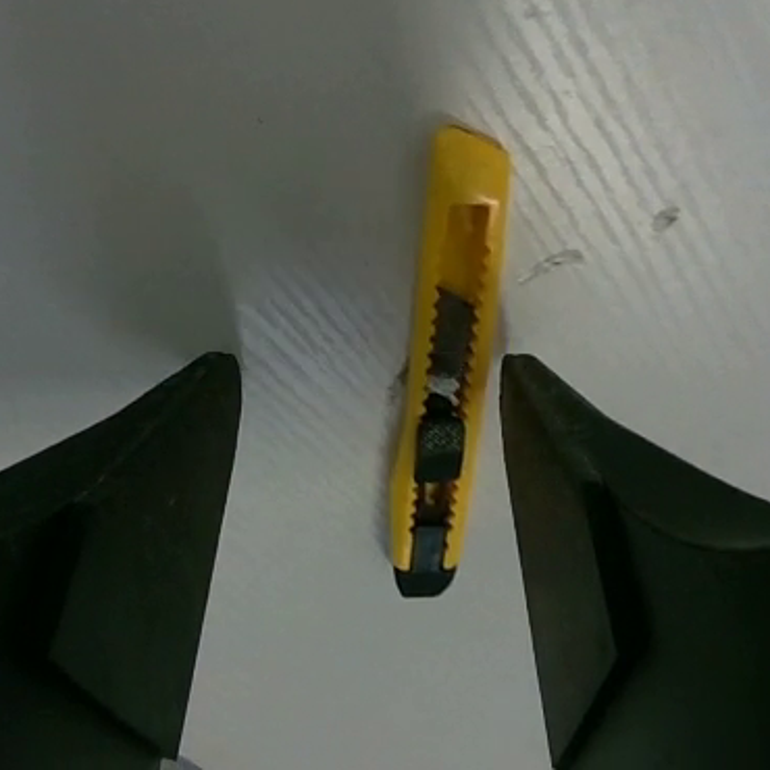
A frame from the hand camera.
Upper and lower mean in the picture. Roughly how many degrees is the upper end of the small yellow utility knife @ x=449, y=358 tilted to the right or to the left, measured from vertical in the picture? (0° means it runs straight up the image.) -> Right by 7 degrees.
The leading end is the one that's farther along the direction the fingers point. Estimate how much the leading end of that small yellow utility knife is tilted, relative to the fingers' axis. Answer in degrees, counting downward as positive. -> -66
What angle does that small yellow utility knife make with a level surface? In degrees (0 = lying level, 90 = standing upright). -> 3 degrees.
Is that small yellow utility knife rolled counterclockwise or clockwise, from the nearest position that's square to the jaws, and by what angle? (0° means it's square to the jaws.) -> CW by 6 degrees.
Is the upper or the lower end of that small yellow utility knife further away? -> Lower.
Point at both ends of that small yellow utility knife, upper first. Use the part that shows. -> x=478, y=129 and x=417, y=598
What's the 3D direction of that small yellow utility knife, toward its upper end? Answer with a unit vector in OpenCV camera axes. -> x=0.07, y=-0.83, z=-0.55
